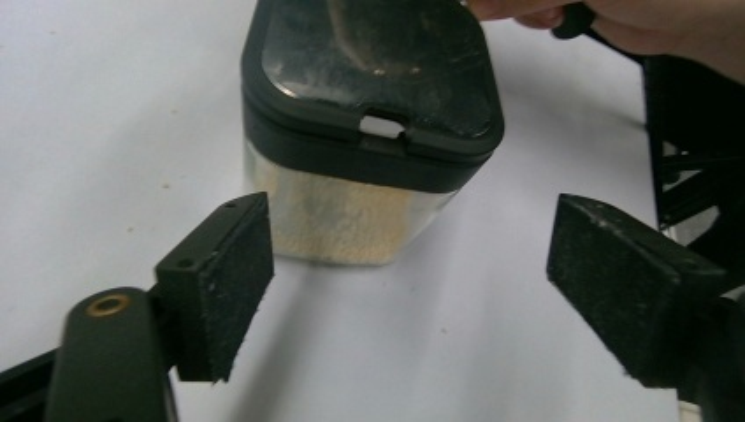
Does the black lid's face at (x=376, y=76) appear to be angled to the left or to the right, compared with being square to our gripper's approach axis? To the right
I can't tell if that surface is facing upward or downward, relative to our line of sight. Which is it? Upward
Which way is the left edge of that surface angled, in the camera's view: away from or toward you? Toward me
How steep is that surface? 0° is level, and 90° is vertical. 4°
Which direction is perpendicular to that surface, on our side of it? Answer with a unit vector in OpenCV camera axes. x=0.27, y=-0.41, z=-0.87
